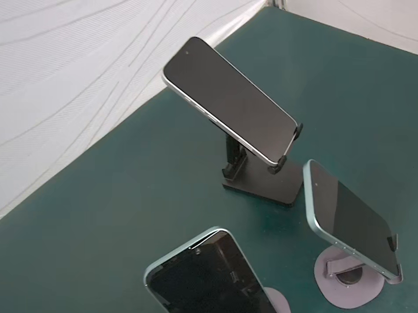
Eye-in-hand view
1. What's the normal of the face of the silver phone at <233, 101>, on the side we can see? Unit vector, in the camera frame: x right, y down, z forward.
x=0.24, y=-0.43, z=-0.87
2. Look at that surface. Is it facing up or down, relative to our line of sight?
Up.
